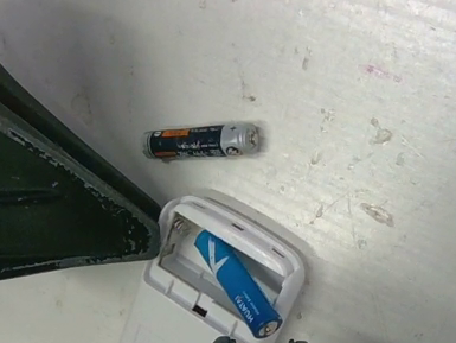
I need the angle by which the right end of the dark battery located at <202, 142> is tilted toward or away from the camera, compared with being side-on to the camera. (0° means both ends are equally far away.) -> Toward the camera by 32 degrees
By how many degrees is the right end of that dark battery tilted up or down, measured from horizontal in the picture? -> Up by 4 degrees
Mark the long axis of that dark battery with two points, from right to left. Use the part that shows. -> <259, 138> and <144, 146>
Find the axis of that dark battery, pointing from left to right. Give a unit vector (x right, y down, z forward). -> [0.87, -0.04, -0.48]
